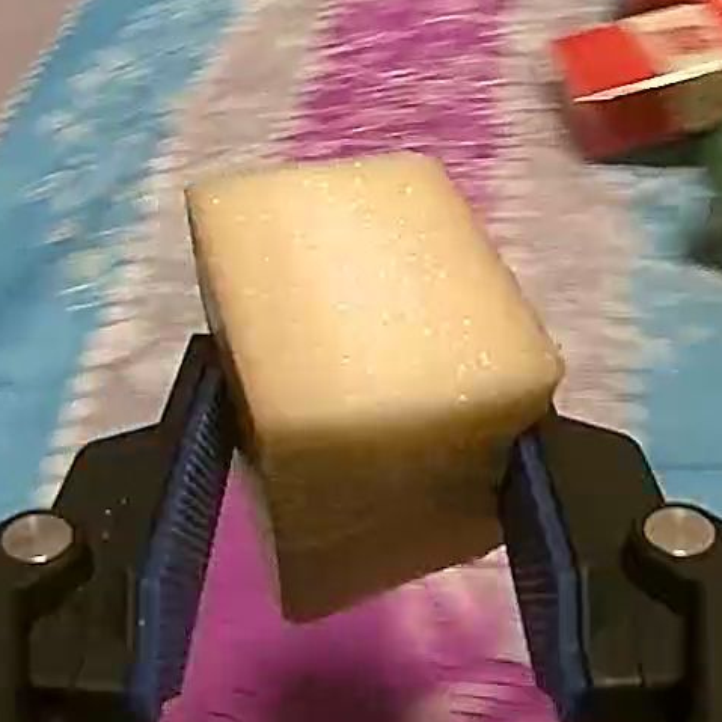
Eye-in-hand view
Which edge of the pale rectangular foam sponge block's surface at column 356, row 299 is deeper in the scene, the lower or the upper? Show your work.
Normal (right, down, forward): [0.06, -0.54, -0.84]
Result: The upper edge
